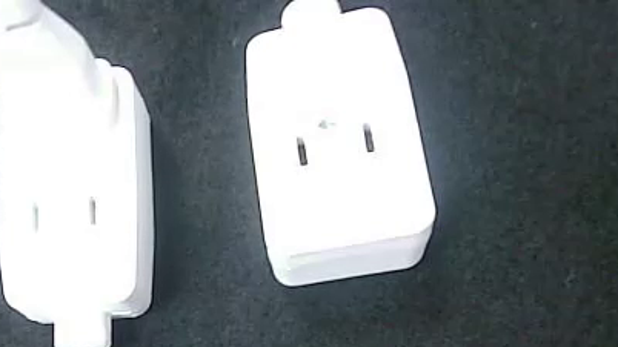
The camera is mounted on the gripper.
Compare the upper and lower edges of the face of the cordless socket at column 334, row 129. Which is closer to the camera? lower
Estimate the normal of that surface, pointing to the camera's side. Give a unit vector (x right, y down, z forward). (-0.02, -0.47, -0.88)
